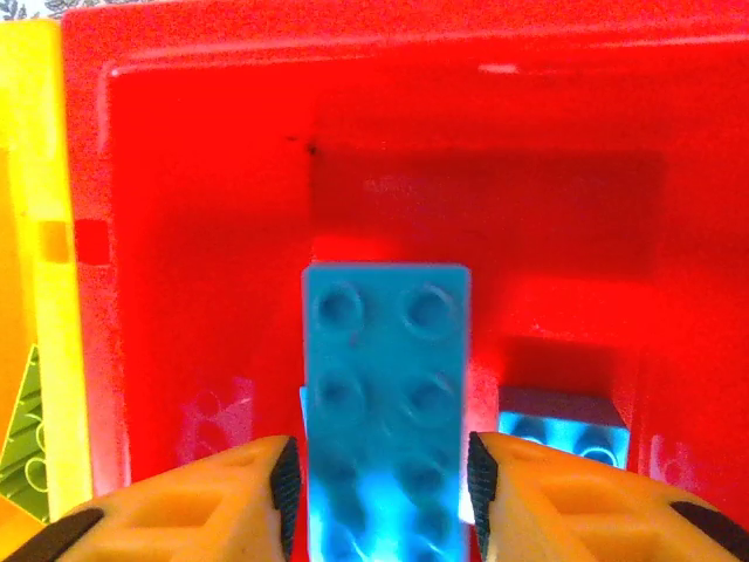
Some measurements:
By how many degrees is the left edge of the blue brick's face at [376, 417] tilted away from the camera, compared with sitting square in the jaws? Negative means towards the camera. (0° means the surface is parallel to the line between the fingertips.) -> 6
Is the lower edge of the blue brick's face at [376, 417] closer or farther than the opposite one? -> farther
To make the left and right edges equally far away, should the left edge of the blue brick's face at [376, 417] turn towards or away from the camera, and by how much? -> turn it 6 deg towards the camera
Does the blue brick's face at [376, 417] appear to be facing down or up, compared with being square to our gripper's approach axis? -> up
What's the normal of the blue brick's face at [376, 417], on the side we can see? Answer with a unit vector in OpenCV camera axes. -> [-0.11, 0.09, -0.99]
